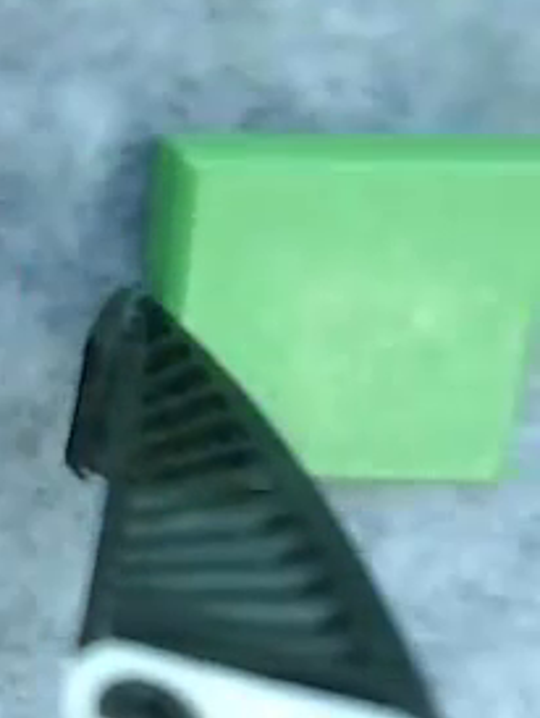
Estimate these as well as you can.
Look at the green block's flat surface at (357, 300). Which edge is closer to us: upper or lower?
upper

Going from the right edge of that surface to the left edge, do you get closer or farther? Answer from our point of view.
closer

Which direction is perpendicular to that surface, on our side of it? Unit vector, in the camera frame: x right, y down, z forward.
x=0.32, y=0.46, z=-0.83

